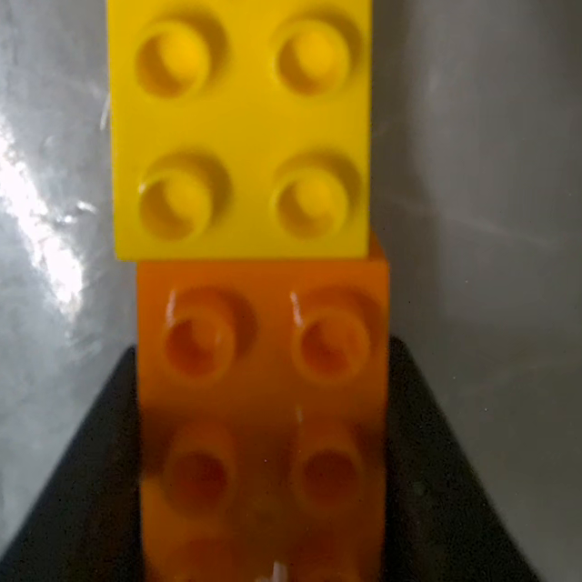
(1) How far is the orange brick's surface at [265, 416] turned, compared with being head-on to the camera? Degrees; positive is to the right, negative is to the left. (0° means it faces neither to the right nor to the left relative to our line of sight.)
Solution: 2
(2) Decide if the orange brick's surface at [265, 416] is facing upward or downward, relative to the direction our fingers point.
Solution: up
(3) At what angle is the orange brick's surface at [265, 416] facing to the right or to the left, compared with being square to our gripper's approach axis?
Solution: 0 deg
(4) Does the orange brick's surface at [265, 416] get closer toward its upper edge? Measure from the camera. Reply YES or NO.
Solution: YES
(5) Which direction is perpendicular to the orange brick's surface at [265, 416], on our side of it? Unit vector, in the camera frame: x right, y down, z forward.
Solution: [0.07, 0.39, -0.92]
